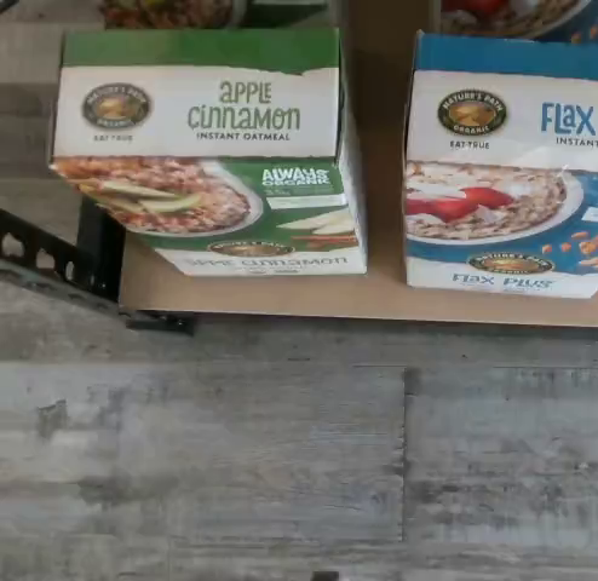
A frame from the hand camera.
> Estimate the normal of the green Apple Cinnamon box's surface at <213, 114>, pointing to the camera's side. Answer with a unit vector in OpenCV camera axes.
[-0.14, -0.22, -0.97]
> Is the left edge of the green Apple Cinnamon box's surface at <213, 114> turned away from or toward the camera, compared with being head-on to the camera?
away
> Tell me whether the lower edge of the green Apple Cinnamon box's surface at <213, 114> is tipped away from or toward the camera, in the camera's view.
toward
